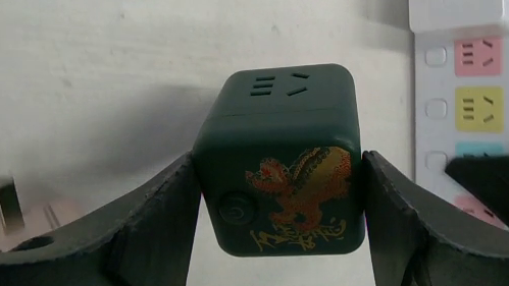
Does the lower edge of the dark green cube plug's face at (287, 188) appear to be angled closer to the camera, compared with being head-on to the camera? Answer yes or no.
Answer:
no
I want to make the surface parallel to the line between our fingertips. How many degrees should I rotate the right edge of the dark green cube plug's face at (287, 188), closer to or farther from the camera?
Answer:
turn it farther from the camera by 4°
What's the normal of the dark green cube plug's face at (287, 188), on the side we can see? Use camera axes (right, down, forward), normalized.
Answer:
(-0.17, 0.54, -0.82)
